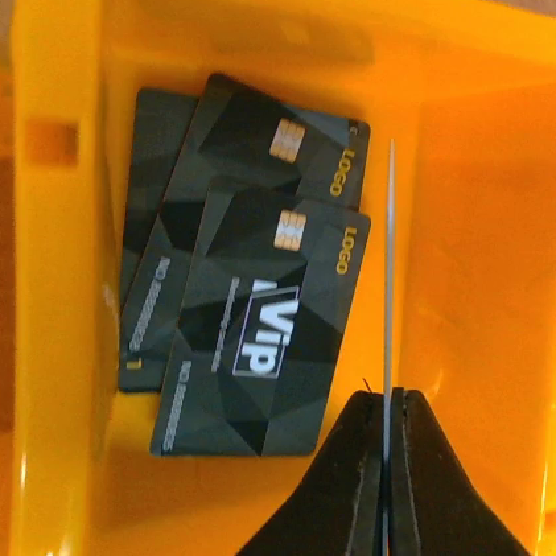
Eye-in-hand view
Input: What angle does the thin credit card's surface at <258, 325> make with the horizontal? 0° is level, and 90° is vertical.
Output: 2°
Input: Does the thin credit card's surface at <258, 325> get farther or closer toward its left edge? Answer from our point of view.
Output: closer
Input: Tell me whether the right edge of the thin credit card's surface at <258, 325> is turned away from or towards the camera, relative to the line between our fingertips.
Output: away
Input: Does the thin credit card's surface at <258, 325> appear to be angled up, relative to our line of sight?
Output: no
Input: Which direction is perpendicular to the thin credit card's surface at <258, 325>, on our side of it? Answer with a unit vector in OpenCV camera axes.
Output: [0.28, 0.22, -0.94]
